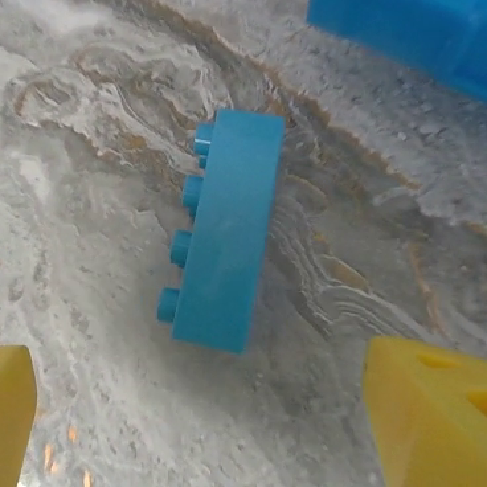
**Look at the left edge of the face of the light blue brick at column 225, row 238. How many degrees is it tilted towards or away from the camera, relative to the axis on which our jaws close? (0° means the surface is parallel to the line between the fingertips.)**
5 degrees away from the camera.

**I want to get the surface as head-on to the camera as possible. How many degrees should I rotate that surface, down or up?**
Turn it 8 degrees down.

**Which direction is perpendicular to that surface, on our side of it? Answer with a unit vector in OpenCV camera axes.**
x=0.00, y=-0.12, z=-0.99

